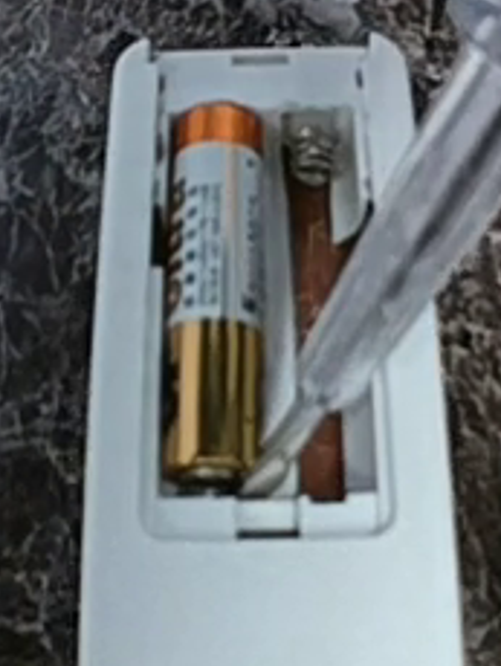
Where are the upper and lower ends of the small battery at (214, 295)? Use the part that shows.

(219, 103) and (210, 487)

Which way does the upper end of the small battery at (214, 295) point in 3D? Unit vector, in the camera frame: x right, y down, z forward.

(0.00, -0.91, 0.41)

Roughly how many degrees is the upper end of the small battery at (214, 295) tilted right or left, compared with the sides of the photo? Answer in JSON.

{"direction": "right", "degrees": 1}

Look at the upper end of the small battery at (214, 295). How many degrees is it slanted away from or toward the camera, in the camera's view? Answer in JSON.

{"direction": "away", "degrees": 28}

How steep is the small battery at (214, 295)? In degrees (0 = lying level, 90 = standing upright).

9°.

